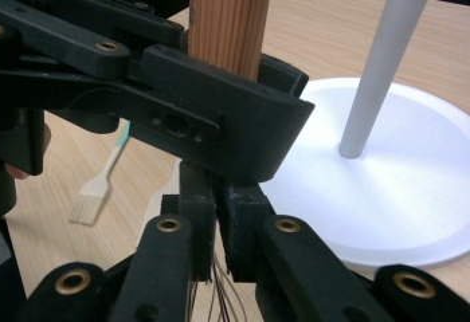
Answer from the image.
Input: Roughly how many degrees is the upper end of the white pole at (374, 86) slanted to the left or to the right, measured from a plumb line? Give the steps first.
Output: Ends: upper (406, 0); lower (347, 157)
Axis, lower to upper (right, down, forward): [-0.06, -0.62, -0.78]
Up: [-0.13, -0.65, -0.75]
Result: 4° right.
